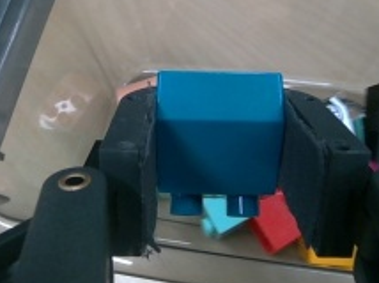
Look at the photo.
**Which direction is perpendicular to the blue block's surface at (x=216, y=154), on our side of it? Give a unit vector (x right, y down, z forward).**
(-0.04, 0.31, -0.95)

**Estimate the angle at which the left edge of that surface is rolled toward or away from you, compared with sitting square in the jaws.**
3° away from me.

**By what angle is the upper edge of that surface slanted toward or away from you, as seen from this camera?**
20° toward me.

